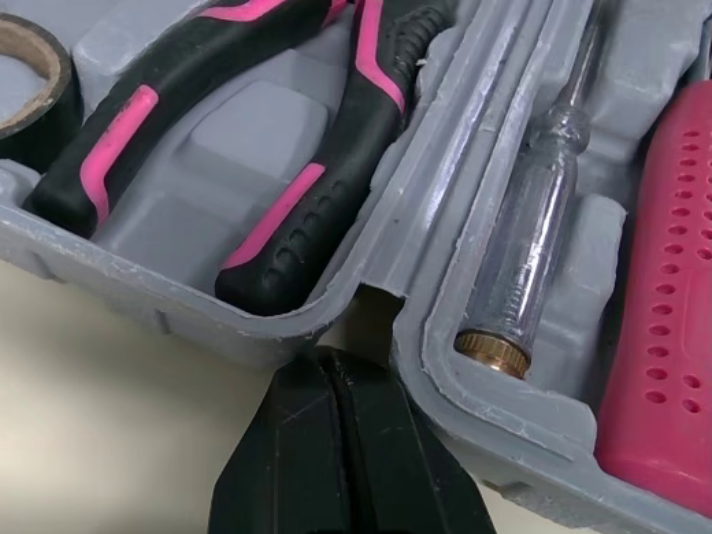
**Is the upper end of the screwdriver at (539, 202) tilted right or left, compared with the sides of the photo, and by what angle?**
18 deg right

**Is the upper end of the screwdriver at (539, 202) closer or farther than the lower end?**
Farther

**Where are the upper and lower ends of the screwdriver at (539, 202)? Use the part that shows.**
(603, 0) and (486, 368)

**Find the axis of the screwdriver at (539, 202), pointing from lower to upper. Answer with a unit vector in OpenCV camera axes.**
[0.36, -0.74, 0.56]

